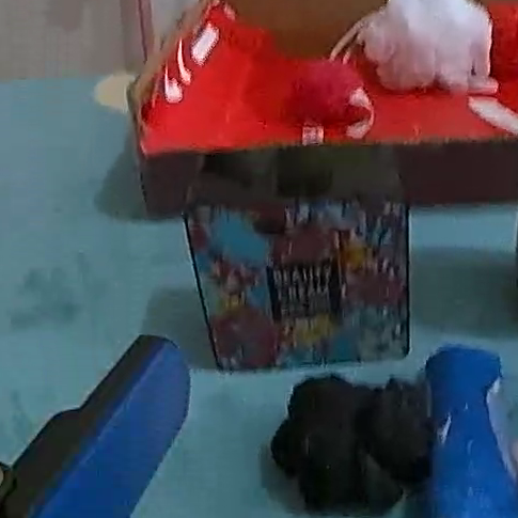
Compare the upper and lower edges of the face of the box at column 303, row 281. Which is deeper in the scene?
the lower edge

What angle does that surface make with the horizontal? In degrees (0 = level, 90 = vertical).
90 degrees

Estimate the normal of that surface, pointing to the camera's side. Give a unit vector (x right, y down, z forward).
(-0.03, 0.56, -0.83)

